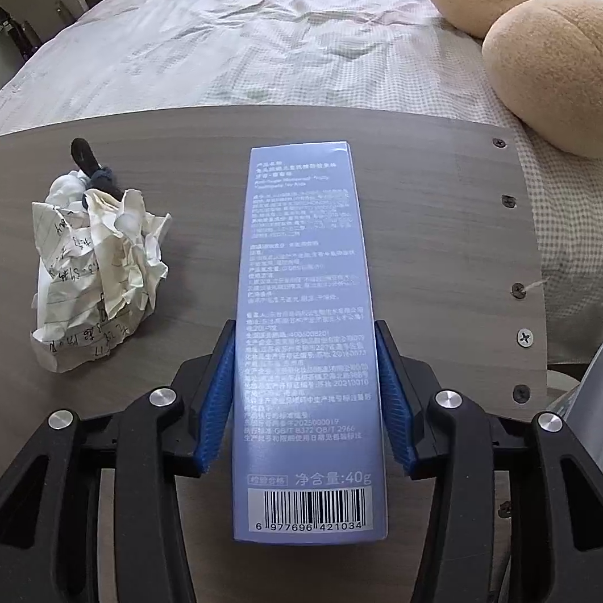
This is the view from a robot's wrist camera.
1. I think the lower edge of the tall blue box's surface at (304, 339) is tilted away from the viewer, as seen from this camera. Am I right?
no
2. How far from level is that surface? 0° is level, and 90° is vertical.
2°
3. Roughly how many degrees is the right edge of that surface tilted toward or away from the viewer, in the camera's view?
toward the viewer by 5°
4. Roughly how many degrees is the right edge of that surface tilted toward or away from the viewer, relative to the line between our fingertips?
toward the viewer by 5°
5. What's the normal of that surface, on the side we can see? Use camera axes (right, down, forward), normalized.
x=-0.10, y=-0.40, z=-0.91
